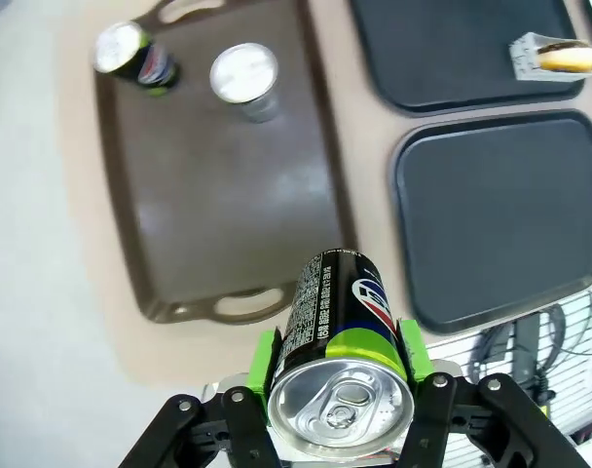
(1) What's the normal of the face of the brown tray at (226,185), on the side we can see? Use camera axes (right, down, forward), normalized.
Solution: x=-0.05, y=0.17, z=-0.98
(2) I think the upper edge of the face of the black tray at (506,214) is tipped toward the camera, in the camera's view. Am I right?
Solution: Yes.
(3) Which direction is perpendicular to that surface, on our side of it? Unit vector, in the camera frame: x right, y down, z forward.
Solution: x=-0.05, y=0.18, z=-0.98
